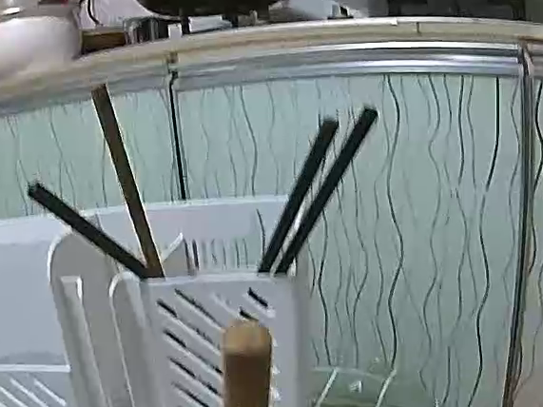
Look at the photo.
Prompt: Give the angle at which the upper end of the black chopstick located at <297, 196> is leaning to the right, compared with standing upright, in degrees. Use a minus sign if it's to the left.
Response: 25

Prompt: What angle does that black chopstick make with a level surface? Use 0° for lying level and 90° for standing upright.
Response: 59 degrees.

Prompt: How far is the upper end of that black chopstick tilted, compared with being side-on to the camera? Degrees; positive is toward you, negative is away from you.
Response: 31

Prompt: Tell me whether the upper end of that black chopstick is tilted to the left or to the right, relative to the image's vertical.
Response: To the right.

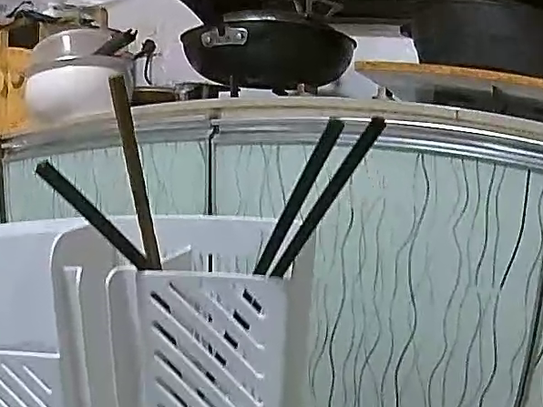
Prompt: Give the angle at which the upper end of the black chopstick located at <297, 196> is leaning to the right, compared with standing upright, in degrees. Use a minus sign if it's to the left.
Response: 22

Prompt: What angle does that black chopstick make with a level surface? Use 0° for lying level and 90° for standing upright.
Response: 58 degrees.

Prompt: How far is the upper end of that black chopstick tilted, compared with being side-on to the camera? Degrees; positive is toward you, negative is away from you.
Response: 27

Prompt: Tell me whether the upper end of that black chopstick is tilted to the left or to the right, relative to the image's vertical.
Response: To the right.

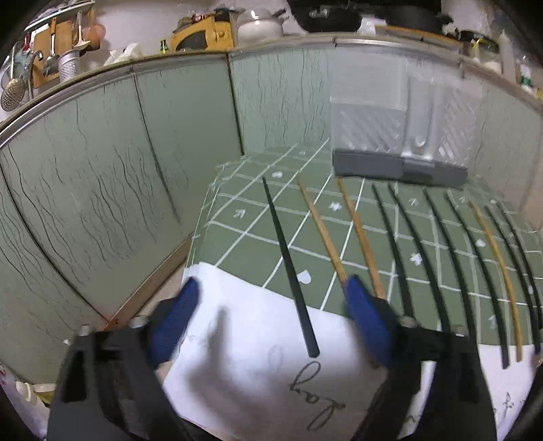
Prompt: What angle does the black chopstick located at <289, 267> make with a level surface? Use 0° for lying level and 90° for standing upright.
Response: 0 degrees.

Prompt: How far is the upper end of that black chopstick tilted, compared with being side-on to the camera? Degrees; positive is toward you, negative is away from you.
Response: -48

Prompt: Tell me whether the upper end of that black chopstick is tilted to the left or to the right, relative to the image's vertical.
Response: To the left.

